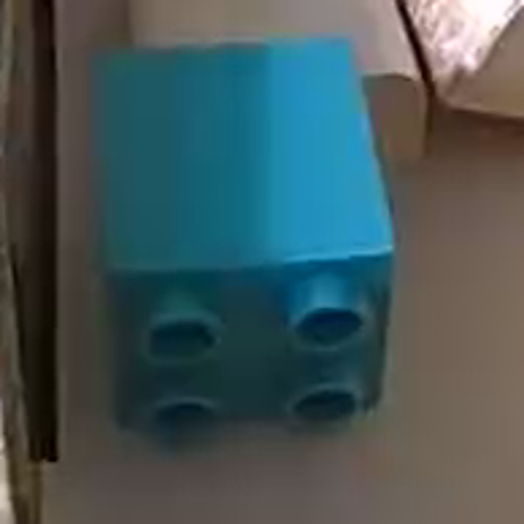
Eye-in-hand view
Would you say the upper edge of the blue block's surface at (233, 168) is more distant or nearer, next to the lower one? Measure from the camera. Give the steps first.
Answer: Normal (right, down, forward): (0.00, -0.65, -0.76)
Result: more distant
